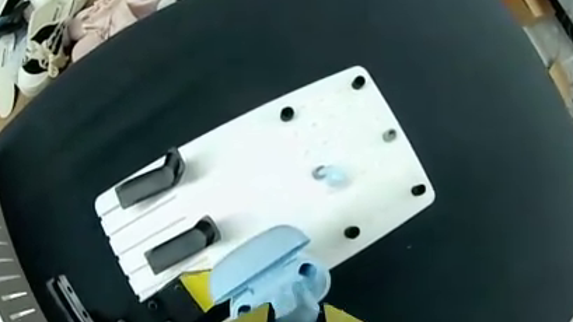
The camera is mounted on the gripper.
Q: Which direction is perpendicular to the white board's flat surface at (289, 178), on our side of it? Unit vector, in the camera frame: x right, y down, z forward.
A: (0.10, -0.20, -0.97)
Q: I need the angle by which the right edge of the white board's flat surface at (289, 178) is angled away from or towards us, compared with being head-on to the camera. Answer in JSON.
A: {"direction": "away", "degrees": 6}
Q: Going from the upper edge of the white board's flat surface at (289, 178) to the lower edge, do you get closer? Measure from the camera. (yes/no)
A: yes
